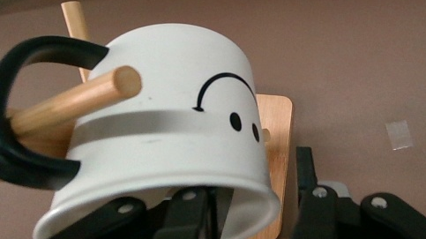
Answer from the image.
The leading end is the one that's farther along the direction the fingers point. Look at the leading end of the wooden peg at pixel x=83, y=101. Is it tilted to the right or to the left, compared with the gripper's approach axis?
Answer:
left
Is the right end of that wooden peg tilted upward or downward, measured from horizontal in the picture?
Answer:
up
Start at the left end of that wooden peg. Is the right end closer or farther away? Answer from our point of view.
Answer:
closer
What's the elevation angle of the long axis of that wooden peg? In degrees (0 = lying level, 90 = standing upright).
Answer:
22 degrees
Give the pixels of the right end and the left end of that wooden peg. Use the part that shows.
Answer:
x=140, y=75 and x=14, y=132
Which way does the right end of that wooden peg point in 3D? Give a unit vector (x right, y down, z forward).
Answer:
x=0.73, y=-0.22, z=-0.65
